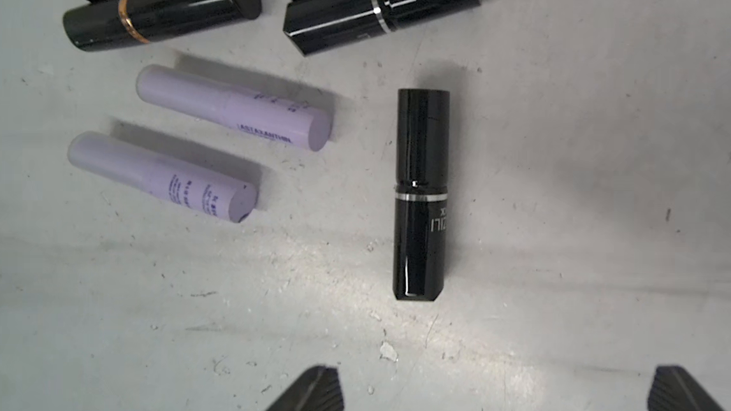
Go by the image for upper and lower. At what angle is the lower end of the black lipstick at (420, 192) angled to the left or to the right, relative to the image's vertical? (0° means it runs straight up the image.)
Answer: to the left by 2 deg
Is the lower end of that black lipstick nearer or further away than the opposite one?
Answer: further away
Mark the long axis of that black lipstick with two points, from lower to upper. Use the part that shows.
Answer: (417, 300) and (424, 89)
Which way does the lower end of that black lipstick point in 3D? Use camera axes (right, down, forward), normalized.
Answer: x=-0.01, y=0.99, z=0.17
